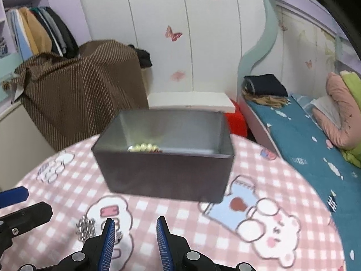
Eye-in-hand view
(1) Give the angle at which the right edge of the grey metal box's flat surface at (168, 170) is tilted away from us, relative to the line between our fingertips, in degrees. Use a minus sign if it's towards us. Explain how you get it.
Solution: Normal (right, down, forward): [-0.07, 0.54, -0.84]
Line between the fingertips: [0.96, 0.04, 0.26]
Result: -16
